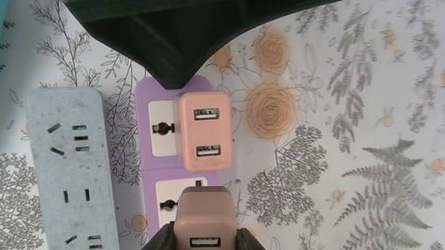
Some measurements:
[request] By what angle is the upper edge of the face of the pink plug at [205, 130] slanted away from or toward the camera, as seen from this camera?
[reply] 4° toward
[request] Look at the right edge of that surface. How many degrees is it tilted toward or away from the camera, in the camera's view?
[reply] 10° away
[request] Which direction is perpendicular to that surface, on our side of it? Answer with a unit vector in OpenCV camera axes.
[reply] (0.22, 0.05, -0.98)
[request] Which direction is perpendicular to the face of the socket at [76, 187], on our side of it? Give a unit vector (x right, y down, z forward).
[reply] (0.24, 0.03, -0.97)
